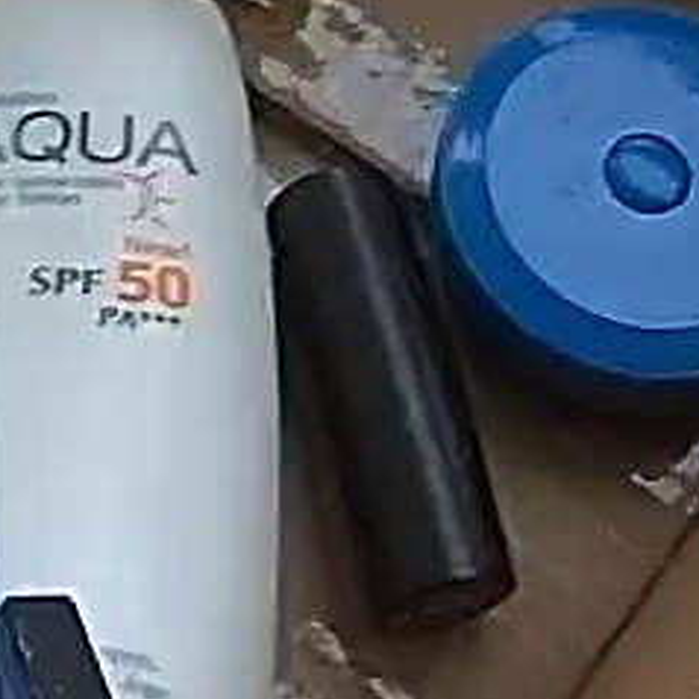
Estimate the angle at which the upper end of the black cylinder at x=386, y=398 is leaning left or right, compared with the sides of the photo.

Left by 16°.

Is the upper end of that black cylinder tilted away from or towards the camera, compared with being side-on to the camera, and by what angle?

Away by 23°.

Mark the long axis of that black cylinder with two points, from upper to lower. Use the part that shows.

x=319, y=171 and x=446, y=626

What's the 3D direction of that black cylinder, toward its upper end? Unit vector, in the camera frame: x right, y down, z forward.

[-0.26, -0.88, 0.41]

